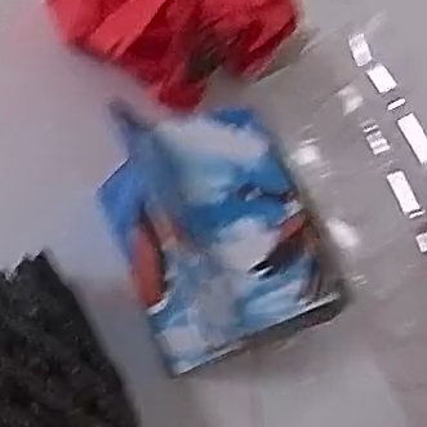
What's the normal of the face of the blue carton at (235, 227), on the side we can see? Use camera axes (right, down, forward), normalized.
[0.51, -0.36, -0.78]

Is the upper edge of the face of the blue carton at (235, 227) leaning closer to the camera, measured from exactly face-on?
no

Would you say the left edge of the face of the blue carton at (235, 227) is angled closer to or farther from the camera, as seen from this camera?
closer to the camera

